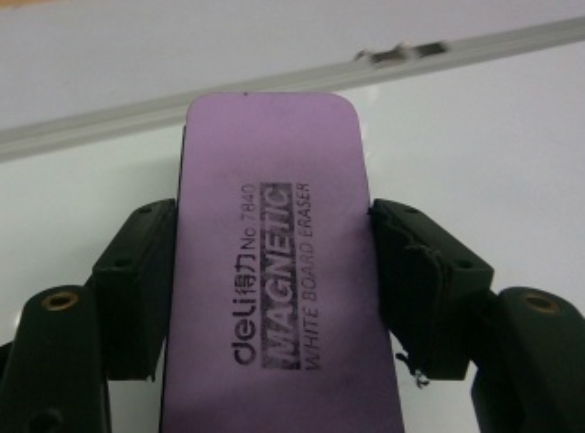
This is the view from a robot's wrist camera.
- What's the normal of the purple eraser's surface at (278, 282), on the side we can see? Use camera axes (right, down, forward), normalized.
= (0.16, -0.45, -0.88)
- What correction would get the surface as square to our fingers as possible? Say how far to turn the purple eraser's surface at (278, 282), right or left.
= Turn it left by 2 degrees.
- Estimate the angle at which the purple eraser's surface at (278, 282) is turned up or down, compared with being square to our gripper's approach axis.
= Up by 44 degrees.
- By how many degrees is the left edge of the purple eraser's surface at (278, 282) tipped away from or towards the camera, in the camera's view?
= Towards by 8 degrees.
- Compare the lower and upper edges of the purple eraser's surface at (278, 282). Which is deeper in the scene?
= Upper.
